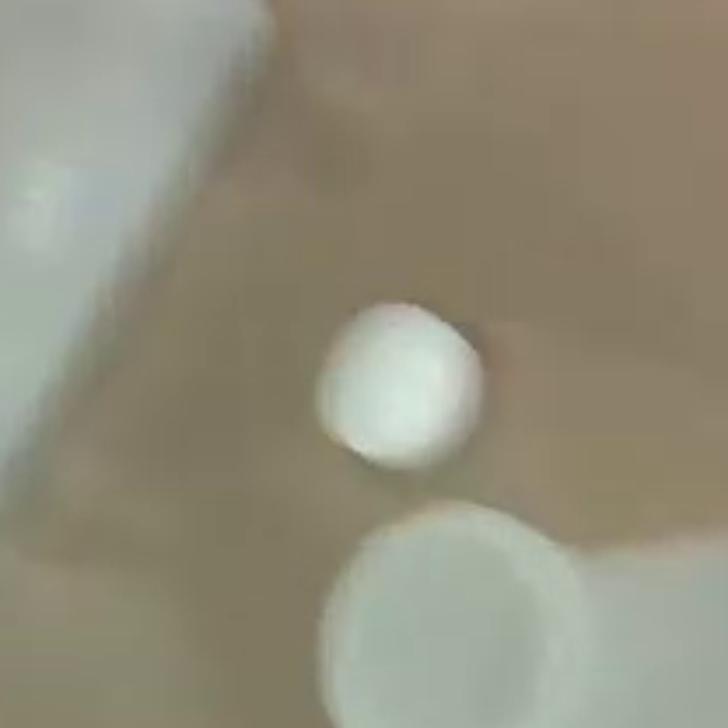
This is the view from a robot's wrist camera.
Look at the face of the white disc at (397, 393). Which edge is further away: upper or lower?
the upper edge
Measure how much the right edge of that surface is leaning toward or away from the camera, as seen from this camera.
toward the camera by 36 degrees
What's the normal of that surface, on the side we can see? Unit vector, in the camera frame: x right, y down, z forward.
(-0.58, -0.29, -0.76)
